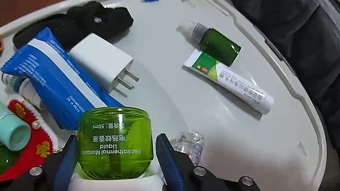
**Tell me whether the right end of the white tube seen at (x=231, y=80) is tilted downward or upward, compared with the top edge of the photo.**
down

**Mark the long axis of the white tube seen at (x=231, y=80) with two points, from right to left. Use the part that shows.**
(x=271, y=109) and (x=187, y=55)

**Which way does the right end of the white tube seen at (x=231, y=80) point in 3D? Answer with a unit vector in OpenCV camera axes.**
[0.82, 0.52, -0.23]

